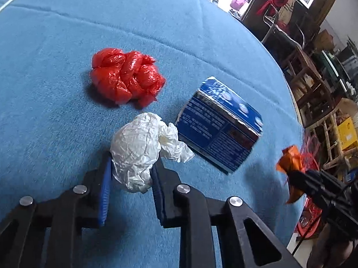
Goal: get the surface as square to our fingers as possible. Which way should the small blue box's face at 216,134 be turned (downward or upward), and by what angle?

turn it up by 8°

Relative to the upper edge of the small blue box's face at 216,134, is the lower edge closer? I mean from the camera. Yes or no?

no

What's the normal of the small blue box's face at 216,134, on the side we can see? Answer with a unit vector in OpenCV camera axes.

(-0.21, 0.46, -0.86)

